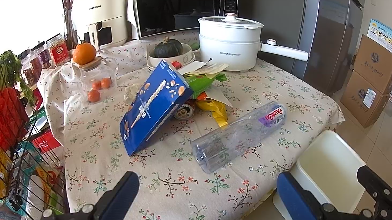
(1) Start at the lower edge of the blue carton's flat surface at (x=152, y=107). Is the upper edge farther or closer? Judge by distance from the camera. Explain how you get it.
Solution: Normal (right, down, forward): x=-0.54, y=-0.18, z=-0.82
Result: Farther.
